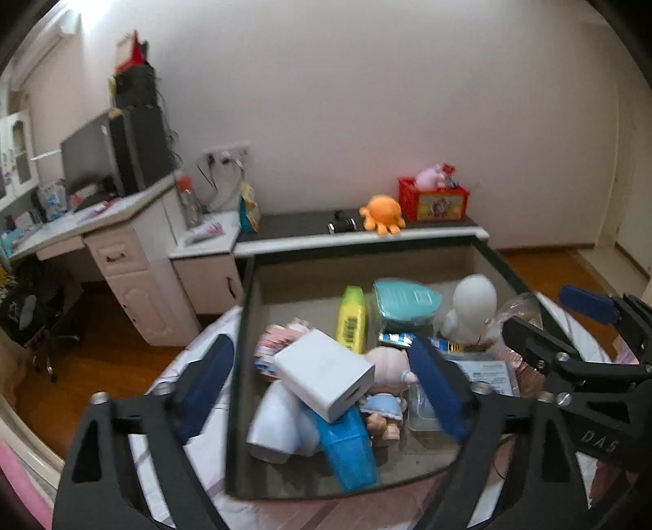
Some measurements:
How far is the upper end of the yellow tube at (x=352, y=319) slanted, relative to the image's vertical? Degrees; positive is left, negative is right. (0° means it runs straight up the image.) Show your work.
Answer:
Ends: upper (x=353, y=285); lower (x=350, y=354)
Result: -3
